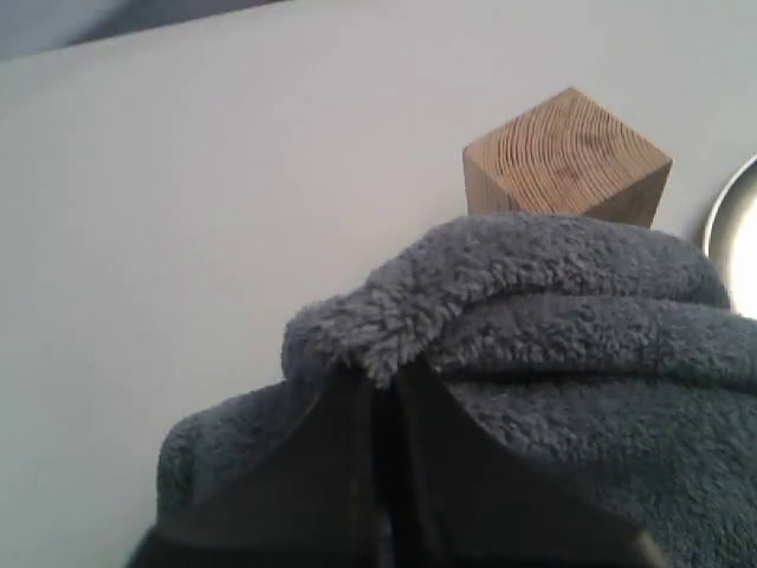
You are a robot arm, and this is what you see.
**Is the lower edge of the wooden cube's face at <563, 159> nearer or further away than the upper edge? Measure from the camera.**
Nearer

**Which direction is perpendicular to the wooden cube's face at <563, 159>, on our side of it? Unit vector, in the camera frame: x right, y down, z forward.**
[-0.17, -0.52, -0.84]

